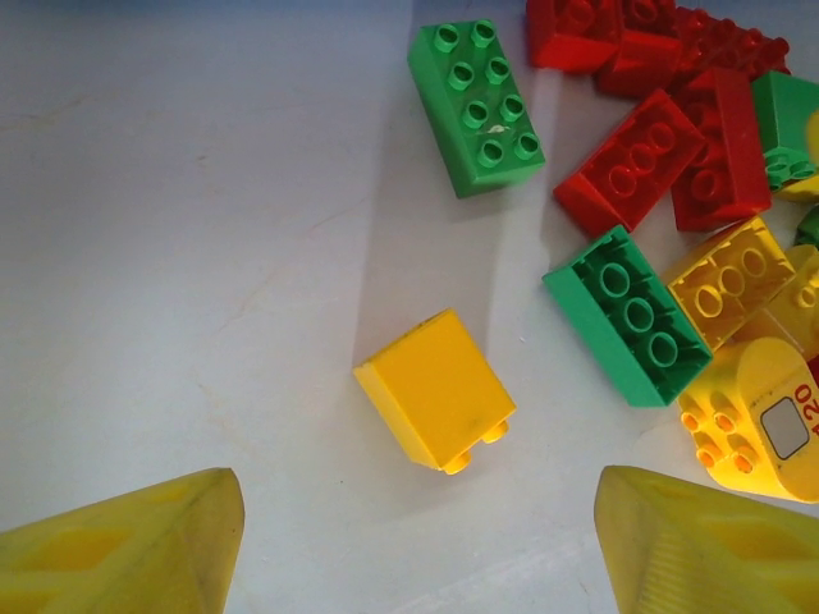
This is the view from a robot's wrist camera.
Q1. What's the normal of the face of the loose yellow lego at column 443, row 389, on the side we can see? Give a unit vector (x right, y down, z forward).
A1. [0.27, -0.19, -0.95]

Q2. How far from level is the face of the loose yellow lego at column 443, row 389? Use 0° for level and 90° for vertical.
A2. 1°

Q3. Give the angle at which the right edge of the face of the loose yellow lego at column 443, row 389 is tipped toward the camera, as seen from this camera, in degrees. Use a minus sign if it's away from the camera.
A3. -19

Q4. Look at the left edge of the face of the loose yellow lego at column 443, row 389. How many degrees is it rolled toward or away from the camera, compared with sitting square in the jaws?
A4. toward by 17°

